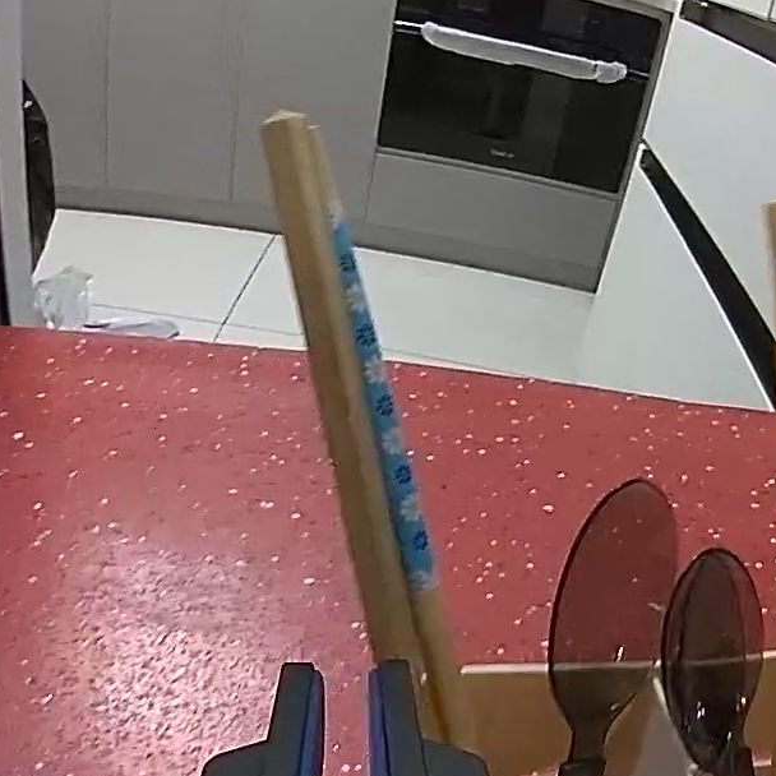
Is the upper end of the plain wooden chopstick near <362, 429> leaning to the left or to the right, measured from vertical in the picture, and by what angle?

left by 14°

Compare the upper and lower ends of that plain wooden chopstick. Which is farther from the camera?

lower

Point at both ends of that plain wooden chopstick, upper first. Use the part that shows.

<283, 110> and <439, 749>

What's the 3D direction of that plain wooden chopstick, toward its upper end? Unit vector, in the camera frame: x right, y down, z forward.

(-0.22, -0.95, -0.21)

